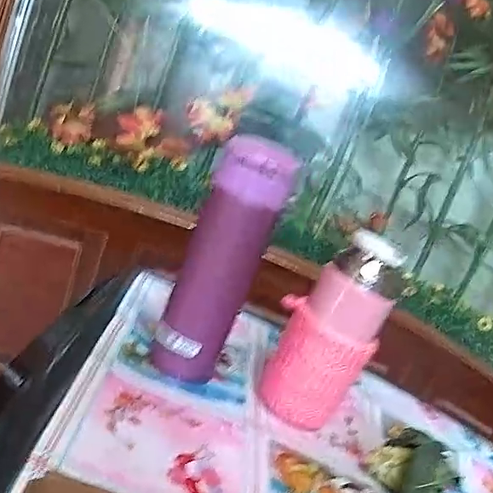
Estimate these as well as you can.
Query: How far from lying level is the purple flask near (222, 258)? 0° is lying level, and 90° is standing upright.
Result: 89 degrees.
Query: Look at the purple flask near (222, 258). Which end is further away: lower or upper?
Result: Lower.
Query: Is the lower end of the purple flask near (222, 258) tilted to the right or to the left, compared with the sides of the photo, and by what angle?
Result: Left by 23 degrees.
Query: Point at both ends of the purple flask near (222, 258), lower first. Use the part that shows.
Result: (172, 376) and (271, 142)
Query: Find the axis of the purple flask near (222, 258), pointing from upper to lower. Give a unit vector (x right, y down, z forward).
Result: x=-0.40, y=0.90, z=0.19
